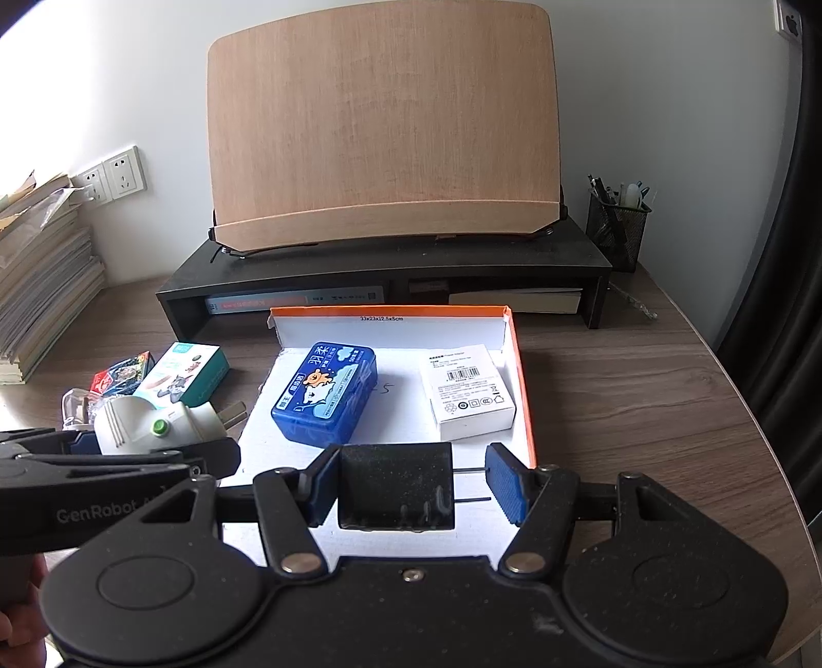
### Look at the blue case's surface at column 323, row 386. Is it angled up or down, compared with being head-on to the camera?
Up

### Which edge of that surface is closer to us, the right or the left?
Right

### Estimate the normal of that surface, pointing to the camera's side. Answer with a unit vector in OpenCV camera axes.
(-0.08, -0.78, -0.62)

